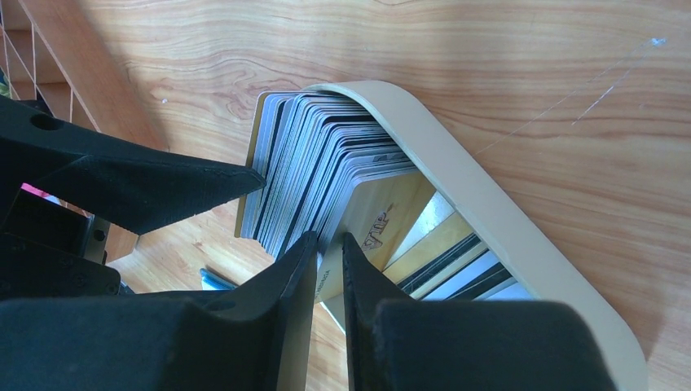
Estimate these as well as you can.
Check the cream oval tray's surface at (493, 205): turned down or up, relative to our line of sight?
Up.
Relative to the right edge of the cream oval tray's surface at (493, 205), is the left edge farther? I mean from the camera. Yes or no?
No.
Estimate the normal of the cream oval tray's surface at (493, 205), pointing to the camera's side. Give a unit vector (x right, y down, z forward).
[0.52, -0.57, -0.64]
